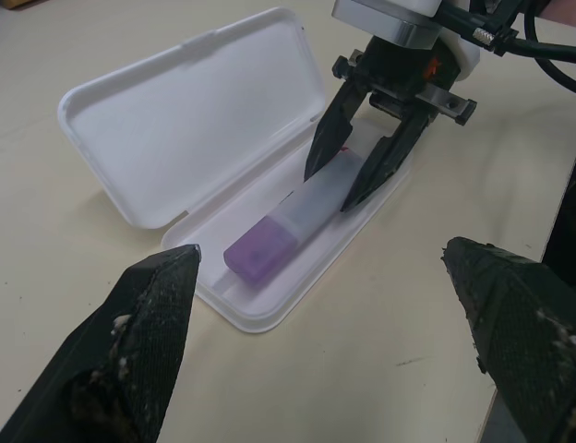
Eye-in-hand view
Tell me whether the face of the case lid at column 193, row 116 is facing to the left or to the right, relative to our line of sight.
Right

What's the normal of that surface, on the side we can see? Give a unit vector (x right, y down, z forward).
x=0.68, y=0.06, z=-0.74

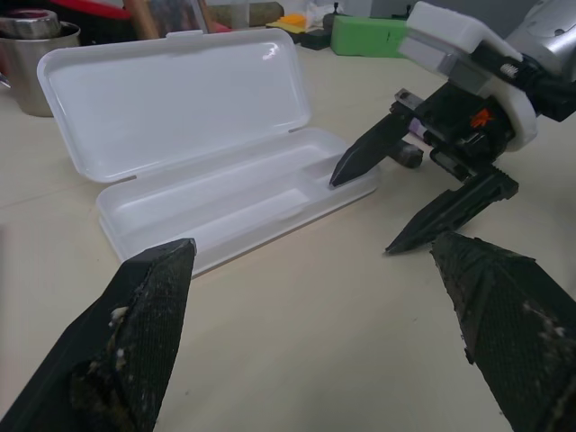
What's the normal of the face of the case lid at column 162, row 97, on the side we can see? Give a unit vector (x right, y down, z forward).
x=0.57, y=0.07, z=-0.82

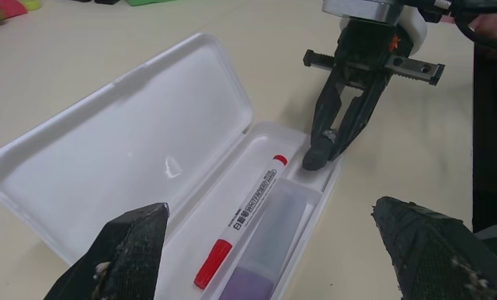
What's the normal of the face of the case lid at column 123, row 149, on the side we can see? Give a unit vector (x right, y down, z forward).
x=0.75, y=-0.13, z=-0.65

